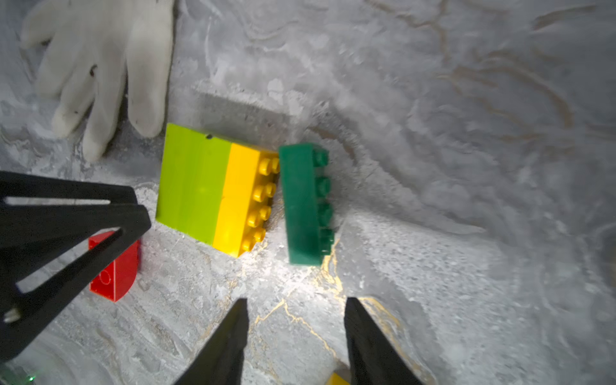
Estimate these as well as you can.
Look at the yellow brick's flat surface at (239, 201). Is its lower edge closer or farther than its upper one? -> farther
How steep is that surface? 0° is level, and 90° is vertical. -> 1°
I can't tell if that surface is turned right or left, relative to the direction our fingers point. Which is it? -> left
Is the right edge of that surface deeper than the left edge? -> no
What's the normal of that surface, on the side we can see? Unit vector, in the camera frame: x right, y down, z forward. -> (-0.21, 0.13, -0.97)
